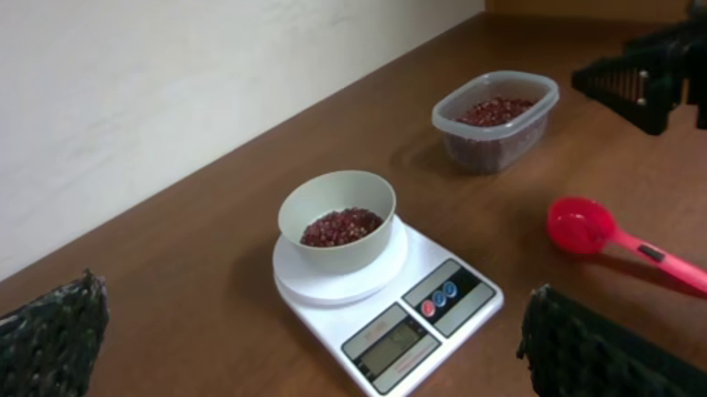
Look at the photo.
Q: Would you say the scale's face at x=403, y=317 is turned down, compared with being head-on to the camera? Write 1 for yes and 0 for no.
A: 0
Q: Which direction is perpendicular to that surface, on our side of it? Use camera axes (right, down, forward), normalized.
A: [-0.11, -0.72, -0.68]
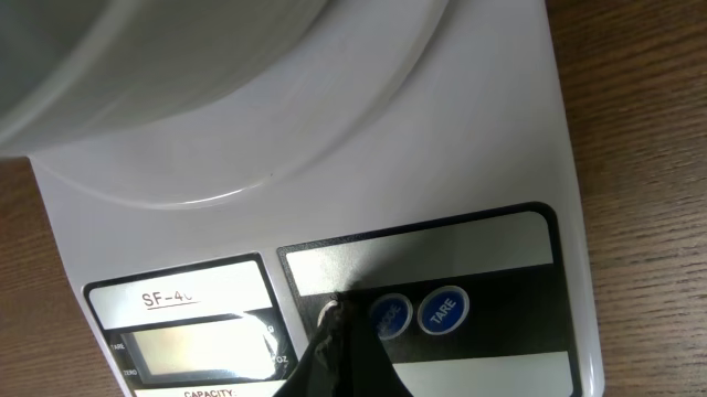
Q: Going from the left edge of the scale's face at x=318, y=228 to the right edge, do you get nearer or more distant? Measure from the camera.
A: Nearer.
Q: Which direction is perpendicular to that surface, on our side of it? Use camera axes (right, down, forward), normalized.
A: [-0.22, 0.26, -0.94]
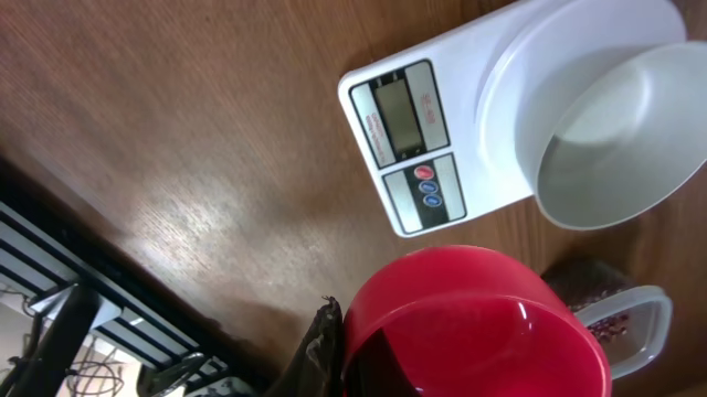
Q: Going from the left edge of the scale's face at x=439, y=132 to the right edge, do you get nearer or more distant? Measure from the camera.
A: More distant.
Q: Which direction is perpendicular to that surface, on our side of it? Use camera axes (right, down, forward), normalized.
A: [0.07, 0.60, -0.80]
